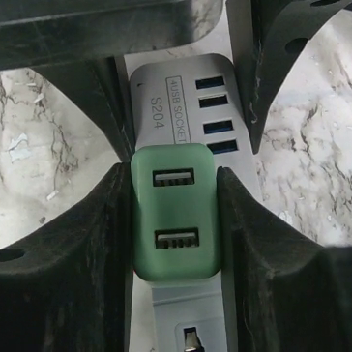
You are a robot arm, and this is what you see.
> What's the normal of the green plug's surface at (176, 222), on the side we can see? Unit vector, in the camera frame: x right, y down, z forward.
(-0.02, -0.20, -0.98)
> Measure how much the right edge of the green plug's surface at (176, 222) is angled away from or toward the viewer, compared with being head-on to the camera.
1° toward
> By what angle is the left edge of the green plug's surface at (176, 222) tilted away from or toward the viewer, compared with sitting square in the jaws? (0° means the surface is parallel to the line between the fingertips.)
1° toward
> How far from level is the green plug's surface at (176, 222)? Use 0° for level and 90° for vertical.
5°
